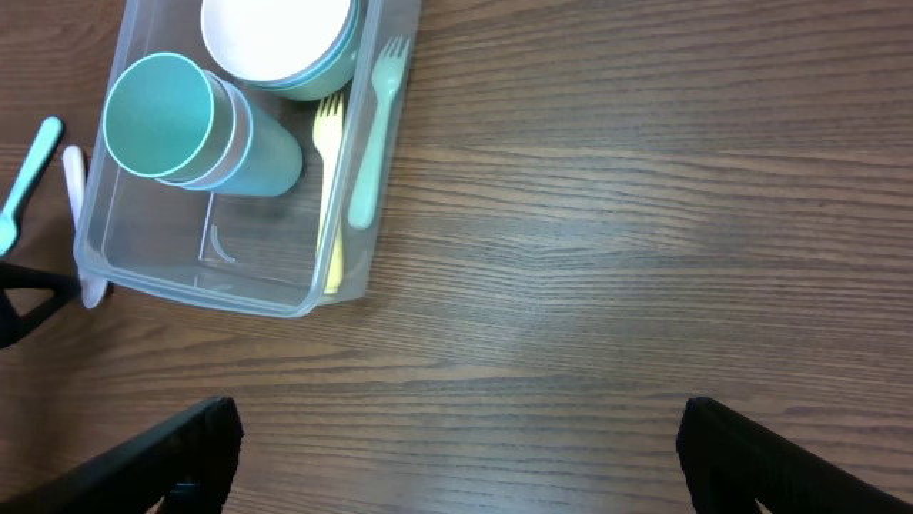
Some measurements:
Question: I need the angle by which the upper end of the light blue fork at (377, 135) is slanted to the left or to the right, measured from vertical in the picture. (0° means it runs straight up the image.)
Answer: to the right by 11 degrees

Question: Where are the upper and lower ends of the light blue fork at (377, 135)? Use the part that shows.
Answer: (396, 34) and (360, 229)

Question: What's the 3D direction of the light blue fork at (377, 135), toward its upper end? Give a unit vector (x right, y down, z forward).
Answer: x=0.18, y=-0.98, z=0.00

